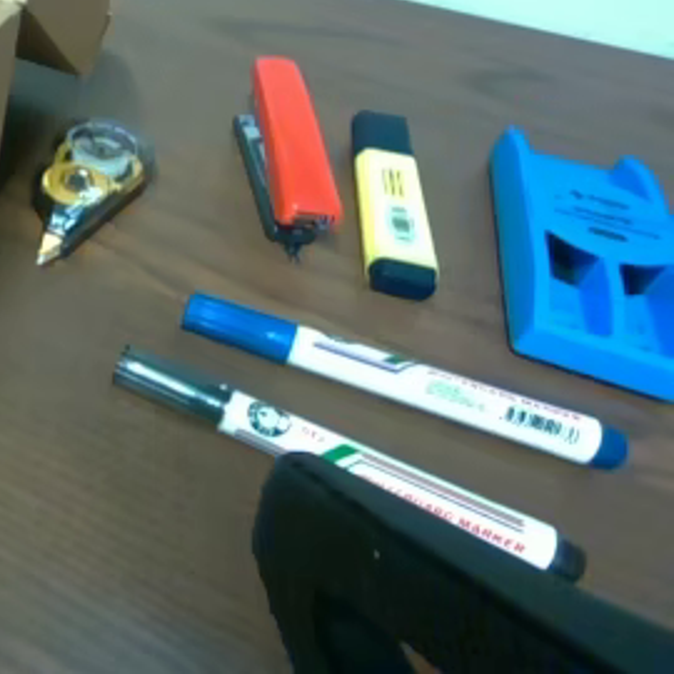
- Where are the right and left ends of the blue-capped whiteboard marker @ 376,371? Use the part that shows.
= 627,452 and 185,309
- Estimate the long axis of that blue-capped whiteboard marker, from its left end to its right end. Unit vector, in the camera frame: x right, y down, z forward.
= x=0.93, y=0.31, z=0.20
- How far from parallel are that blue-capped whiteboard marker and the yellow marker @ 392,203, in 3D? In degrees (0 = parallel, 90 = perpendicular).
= 83°
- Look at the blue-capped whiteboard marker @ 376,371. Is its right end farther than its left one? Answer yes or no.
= yes
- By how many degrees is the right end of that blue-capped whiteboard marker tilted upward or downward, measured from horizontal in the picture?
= downward by 18°
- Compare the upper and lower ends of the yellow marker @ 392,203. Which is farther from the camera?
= the upper end
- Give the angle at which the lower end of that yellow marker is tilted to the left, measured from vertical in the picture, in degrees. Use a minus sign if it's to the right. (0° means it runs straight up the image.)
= -10
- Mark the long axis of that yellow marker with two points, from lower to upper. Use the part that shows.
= 408,299 and 375,109
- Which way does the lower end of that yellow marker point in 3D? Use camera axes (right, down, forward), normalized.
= x=0.03, y=0.75, z=-0.66
